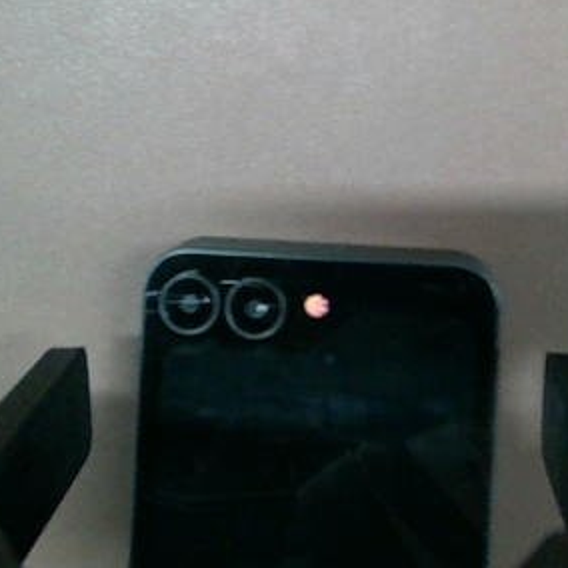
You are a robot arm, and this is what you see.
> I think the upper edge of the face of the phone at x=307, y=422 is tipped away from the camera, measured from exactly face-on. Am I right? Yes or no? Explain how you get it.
Normal (right, down, forward): (-0.13, 0.20, -0.97)
Result: no
